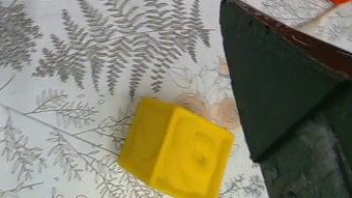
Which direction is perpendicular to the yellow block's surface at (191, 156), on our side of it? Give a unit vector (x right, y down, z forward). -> [0.52, 0.17, -0.84]
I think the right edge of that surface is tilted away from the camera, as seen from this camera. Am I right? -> Yes.
